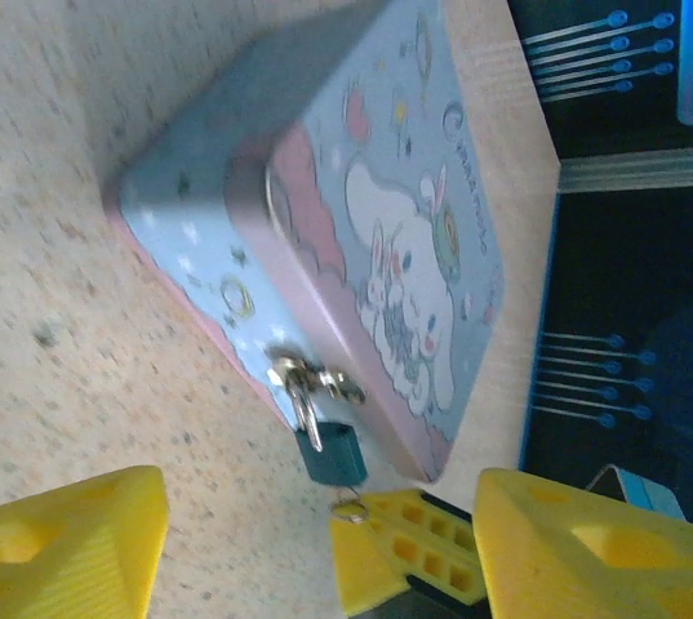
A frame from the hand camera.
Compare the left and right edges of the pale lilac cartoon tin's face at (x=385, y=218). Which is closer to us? The left edge
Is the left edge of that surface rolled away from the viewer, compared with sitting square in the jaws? No
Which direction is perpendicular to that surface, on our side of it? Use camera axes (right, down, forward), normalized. x=0.84, y=0.08, z=-0.54
